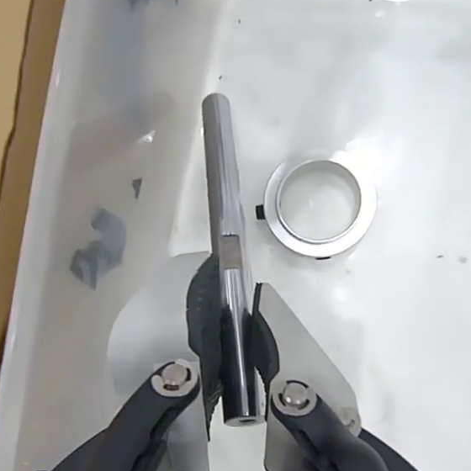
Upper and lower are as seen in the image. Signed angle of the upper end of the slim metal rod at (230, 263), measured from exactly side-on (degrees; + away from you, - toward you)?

29

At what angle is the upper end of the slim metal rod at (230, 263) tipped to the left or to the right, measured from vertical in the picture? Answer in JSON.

{"direction": "left", "degrees": 4}

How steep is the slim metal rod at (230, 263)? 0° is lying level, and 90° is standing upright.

19°

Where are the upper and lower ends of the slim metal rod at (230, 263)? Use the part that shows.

(217, 93) and (242, 425)

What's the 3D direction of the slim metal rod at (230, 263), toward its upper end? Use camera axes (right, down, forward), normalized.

(-0.07, -0.88, 0.48)

